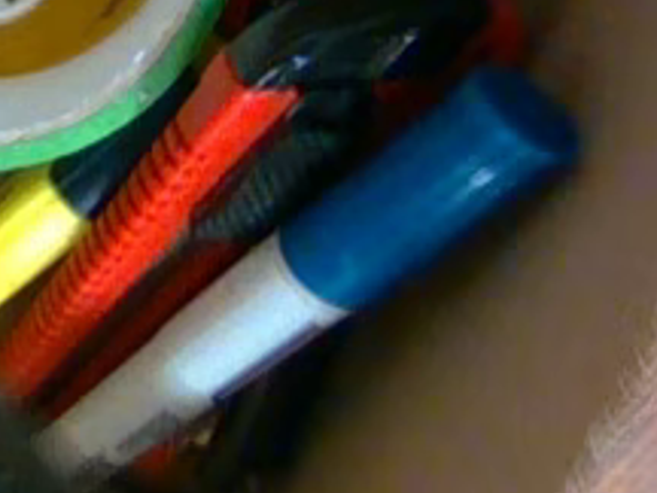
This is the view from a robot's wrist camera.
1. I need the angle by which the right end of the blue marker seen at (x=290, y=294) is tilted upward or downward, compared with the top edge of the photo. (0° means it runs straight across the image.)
37 degrees upward
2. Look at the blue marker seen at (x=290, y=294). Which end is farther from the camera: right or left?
the left end
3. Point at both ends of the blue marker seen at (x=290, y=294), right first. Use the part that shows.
(x=550, y=99) and (x=55, y=468)
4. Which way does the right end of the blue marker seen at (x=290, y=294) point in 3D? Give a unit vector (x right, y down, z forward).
x=0.61, y=-0.52, z=-0.60
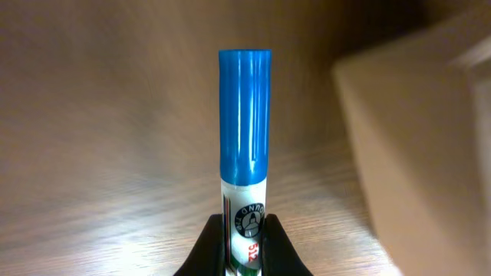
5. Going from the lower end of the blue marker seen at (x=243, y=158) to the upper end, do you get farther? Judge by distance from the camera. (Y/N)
N
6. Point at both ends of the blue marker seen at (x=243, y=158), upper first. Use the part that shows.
(x=245, y=49) and (x=242, y=274)
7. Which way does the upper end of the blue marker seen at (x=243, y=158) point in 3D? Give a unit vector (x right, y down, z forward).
x=0.02, y=-0.97, z=-0.25
